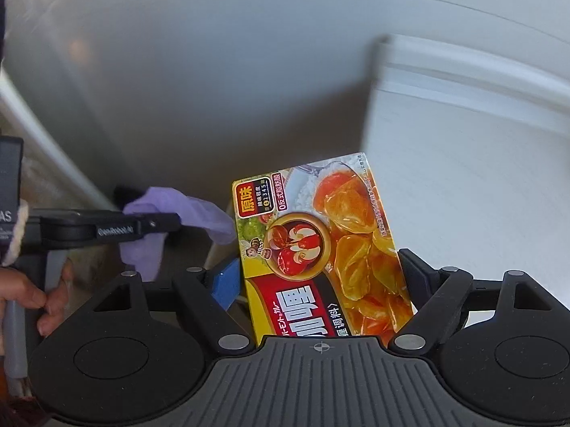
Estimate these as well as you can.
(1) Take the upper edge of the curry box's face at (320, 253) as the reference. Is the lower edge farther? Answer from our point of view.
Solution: no
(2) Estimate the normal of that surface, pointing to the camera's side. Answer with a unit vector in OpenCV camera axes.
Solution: (-0.14, -0.39, -0.91)
